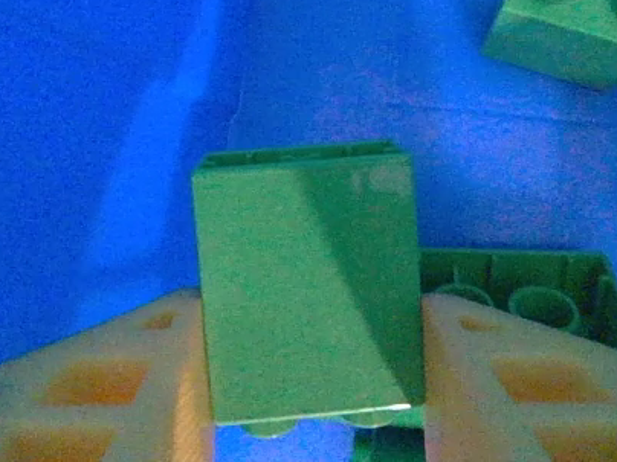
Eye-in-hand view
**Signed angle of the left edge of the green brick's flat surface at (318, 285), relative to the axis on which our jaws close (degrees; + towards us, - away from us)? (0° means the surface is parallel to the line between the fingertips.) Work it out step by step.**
Normal (right, down, forward): x=0.05, y=0.24, z=-0.97
Line between the fingertips: x=1.00, y=-0.01, z=-0.01
Result: 4

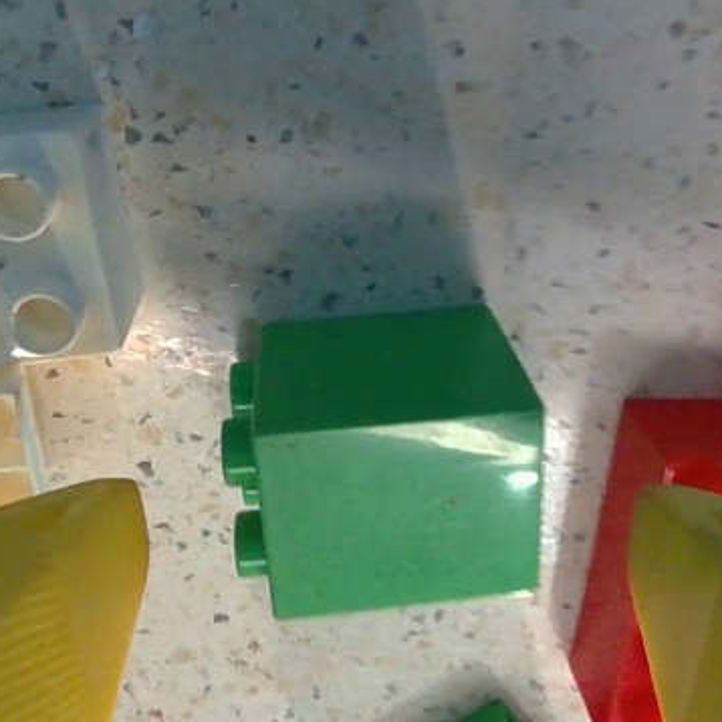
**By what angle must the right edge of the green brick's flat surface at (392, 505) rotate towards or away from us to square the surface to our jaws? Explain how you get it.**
Normal (right, down, forward): x=0.08, y=0.46, z=-0.89
Line between the fingertips: x=1.00, y=0.01, z=-0.04
Result: turn it towards us by 7°

